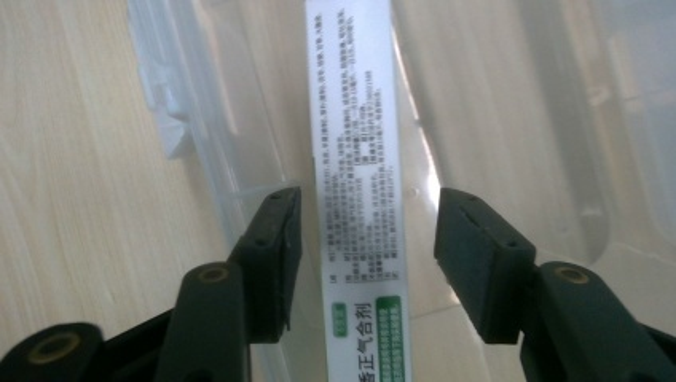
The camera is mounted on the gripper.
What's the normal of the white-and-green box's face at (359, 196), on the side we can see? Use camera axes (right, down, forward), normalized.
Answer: [-0.04, 0.05, -1.00]
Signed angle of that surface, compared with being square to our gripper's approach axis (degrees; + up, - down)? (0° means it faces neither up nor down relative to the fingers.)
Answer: 15
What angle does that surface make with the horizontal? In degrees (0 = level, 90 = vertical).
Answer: 1°
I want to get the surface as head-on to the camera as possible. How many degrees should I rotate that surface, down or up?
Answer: turn it 4° up
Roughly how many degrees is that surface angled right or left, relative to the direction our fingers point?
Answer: 3° left
